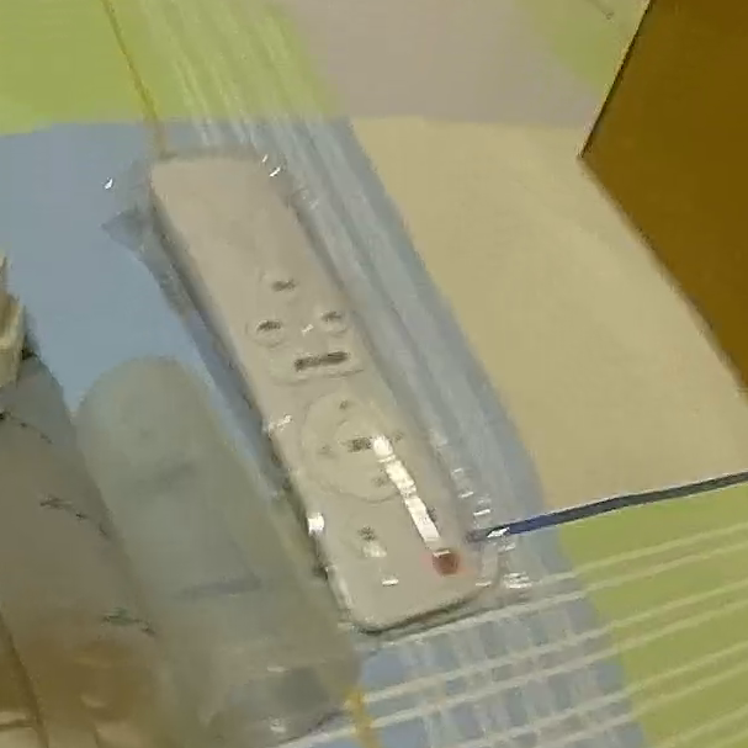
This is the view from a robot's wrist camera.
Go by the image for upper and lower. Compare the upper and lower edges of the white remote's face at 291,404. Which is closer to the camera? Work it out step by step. Normal (right, down, forward): (0.36, -0.55, -0.76)
Result: Lower.
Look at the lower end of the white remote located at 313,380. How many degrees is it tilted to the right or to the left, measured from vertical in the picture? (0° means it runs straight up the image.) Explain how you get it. Ends: lower 421,622; upper 191,145
Result: Right by 26 degrees.
